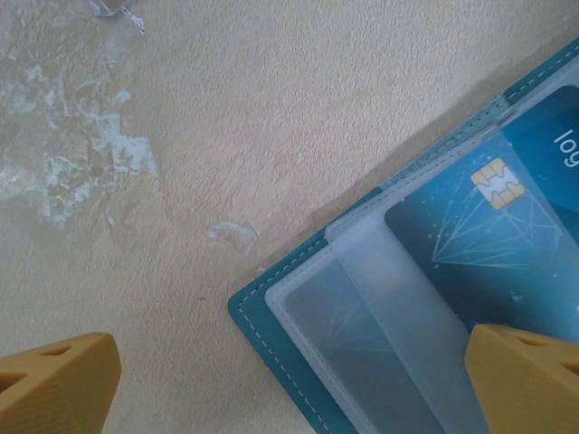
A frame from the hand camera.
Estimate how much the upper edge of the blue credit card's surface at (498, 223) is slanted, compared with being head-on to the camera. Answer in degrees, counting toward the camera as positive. -3
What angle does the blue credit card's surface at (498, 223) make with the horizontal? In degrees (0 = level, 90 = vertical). 5 deg
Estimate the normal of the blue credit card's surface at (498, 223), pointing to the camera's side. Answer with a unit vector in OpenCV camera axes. [-0.13, -0.06, -0.99]
